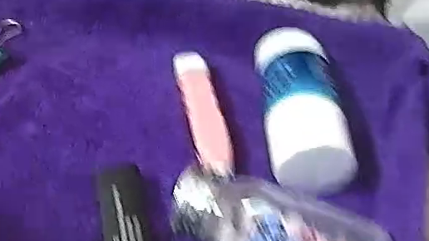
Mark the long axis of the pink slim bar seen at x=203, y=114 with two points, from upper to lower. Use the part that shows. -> x=185, y=52 and x=221, y=176
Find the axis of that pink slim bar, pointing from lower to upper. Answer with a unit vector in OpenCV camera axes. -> (-0.22, -0.72, 0.66)
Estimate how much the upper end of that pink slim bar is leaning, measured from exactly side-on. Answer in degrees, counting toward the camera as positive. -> -43
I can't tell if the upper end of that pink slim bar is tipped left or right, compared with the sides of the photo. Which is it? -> left
